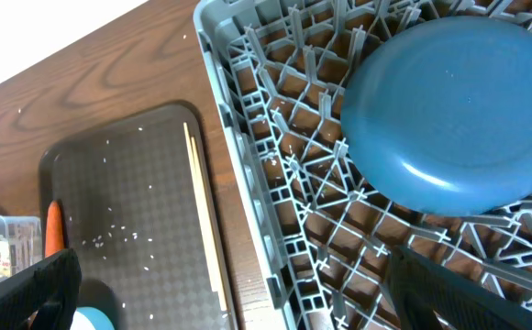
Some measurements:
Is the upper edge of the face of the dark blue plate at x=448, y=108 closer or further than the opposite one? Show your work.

Normal (right, down, forward): (-0.21, -0.12, -0.97)
Result: further

